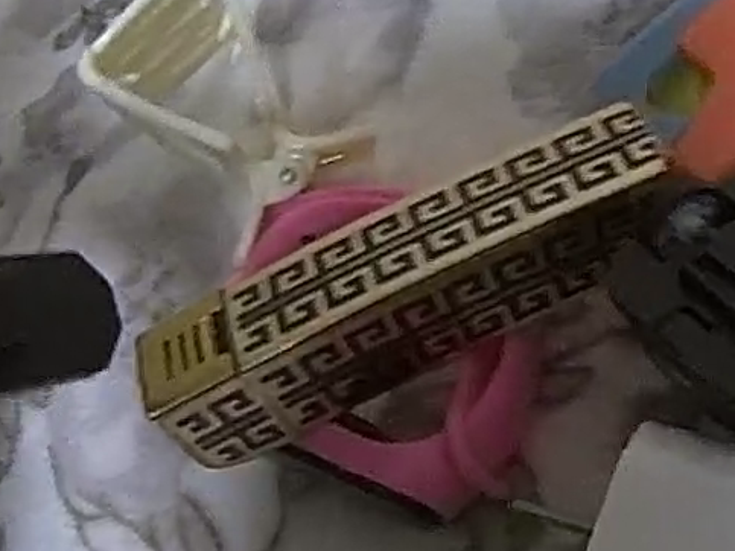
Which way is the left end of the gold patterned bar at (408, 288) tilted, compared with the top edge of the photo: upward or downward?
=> down
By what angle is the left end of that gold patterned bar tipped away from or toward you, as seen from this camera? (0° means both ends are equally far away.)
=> away by 7°
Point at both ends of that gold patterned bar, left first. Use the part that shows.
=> (157, 432) and (669, 158)
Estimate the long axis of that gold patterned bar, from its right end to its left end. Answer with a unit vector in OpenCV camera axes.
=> [-0.88, 0.46, 0.14]
